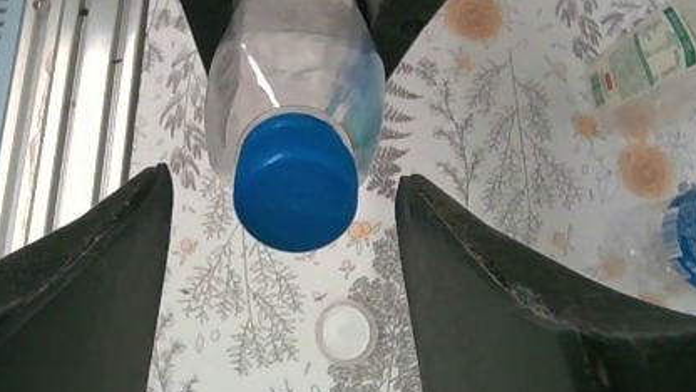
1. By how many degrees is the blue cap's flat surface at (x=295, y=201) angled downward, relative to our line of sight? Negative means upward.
27
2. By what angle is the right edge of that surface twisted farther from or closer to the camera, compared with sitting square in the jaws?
3 degrees farther from the camera
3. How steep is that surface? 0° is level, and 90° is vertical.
37 degrees
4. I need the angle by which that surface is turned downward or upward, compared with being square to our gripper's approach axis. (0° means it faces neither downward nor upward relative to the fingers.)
31 degrees upward
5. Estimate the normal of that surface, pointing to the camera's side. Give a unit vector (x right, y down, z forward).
x=0.13, y=0.44, z=-0.89
